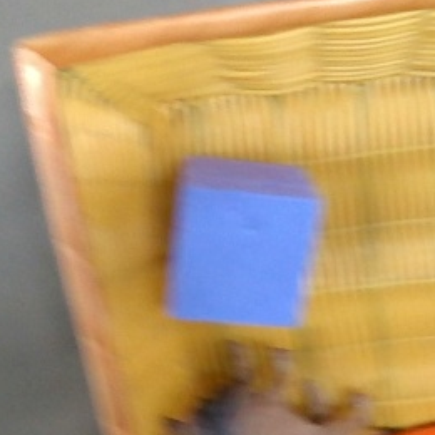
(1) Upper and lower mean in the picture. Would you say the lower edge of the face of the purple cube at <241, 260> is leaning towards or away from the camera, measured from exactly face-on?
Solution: away
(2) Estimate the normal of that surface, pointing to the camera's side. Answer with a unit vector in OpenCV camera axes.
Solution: x=0.03, y=0.25, z=-0.97
